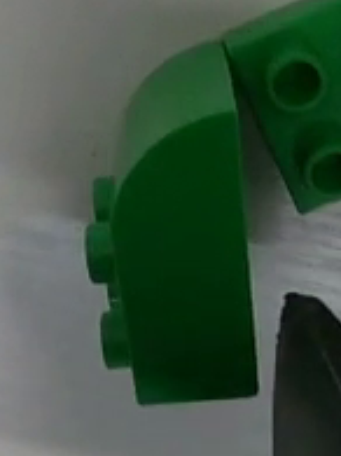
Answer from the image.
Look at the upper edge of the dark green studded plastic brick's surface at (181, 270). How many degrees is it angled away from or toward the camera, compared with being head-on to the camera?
30 deg toward
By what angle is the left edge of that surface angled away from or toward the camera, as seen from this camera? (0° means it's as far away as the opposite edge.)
1 deg toward
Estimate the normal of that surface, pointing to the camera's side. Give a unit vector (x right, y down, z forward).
[0.01, 0.46, -0.89]
